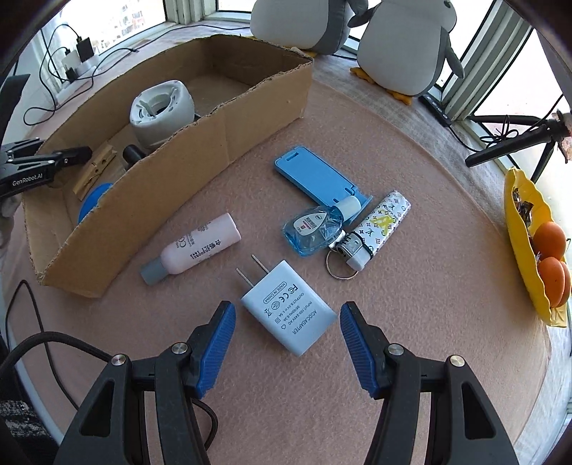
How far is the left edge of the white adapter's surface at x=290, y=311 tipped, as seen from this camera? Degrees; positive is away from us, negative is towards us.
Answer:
-7
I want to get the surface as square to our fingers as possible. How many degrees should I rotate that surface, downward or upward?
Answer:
turn it 31° down
